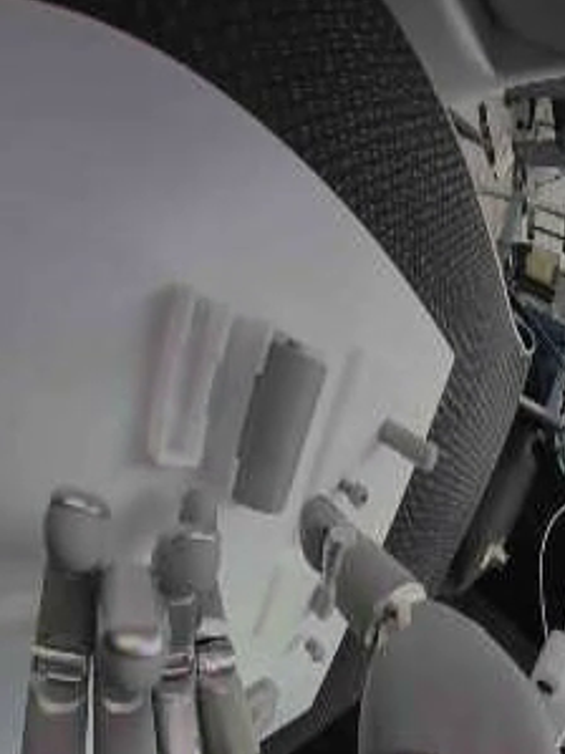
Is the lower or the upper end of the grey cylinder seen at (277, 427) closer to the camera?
the upper end
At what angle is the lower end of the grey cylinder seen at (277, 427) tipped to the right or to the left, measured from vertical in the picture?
to the left by 17°
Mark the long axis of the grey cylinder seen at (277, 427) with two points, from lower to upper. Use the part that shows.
(253, 508) and (302, 346)
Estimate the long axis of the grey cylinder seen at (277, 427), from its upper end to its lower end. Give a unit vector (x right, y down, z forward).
x=-0.34, y=0.94, z=0.10
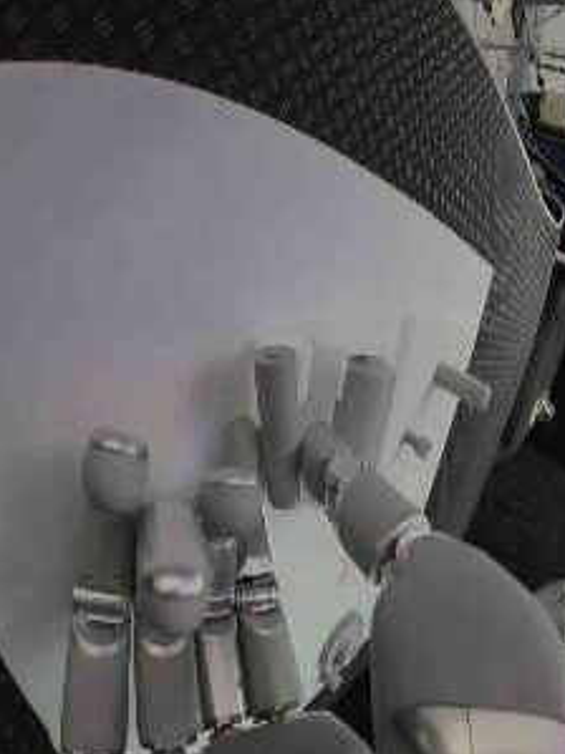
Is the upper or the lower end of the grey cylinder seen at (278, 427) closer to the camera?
the upper end
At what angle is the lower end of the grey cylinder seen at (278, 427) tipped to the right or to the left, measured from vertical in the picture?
to the right by 4°
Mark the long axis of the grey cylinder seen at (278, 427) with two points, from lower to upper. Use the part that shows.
(284, 507) and (273, 346)
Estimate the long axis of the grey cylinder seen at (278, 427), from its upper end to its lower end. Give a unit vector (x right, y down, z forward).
x=0.07, y=0.90, z=0.42
